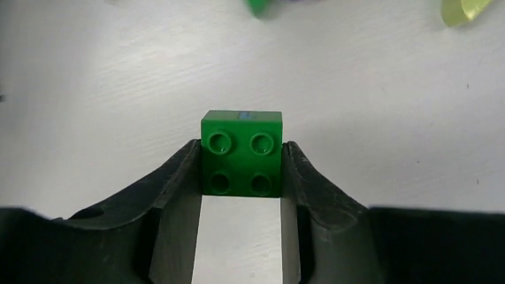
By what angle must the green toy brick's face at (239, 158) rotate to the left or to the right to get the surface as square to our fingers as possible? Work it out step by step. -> Normal (right, down, forward): x=-0.07, y=0.22, z=-0.97
Fingers: x=0.00, y=-0.83, z=0.56
Result: turn it right by 6 degrees
